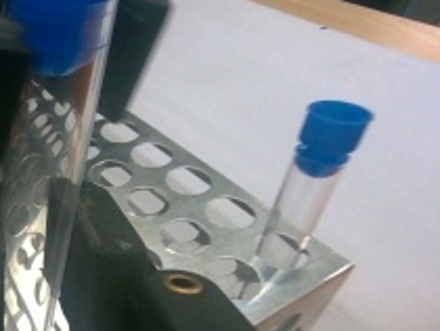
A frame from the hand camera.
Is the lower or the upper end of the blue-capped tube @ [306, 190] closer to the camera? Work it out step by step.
Ends: upper [345, 102]; lower [271, 270]
Axis, lower to upper (right, down, forward): x=0.16, y=-0.79, z=-0.59
Result: Upper
